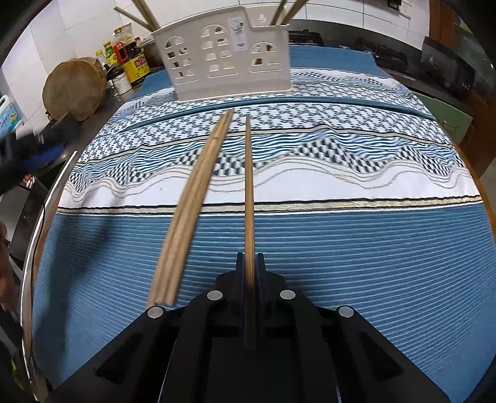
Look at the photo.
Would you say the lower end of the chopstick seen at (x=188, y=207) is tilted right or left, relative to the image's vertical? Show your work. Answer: Ends: lower (x=159, y=309); upper (x=230, y=108)
Result: left
